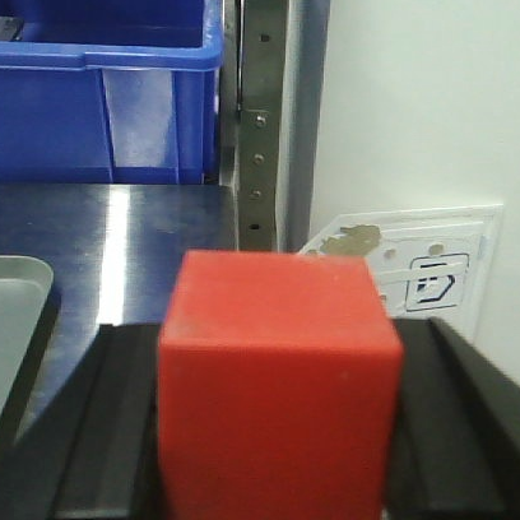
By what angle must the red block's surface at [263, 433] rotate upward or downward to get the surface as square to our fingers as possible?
Turn it 3° down
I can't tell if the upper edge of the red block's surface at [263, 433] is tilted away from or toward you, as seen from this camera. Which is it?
Toward
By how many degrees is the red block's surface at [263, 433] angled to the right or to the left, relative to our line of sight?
4° right
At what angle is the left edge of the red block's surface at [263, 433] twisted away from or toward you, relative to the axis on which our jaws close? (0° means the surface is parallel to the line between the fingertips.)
3° toward
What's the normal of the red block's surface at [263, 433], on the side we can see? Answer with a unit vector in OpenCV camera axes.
[0.05, 0.41, -0.91]
